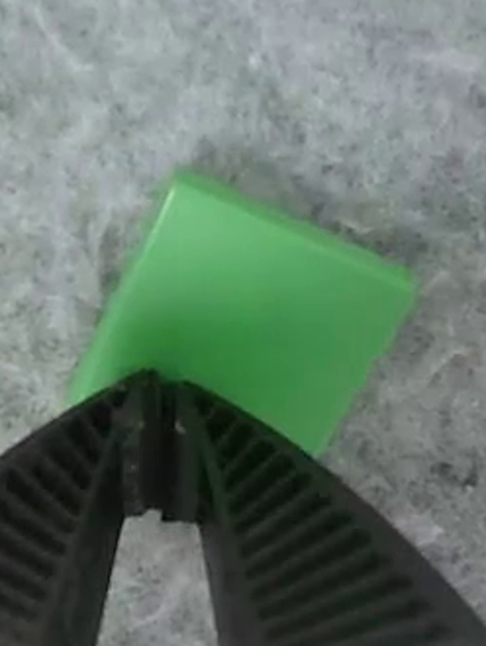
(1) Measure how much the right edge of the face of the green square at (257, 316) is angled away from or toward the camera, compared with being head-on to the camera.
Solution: Away from the camera by 5 deg
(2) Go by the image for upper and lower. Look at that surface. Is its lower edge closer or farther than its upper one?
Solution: Farther
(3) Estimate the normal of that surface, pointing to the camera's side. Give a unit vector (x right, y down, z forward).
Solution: (0.08, 0.32, -0.94)
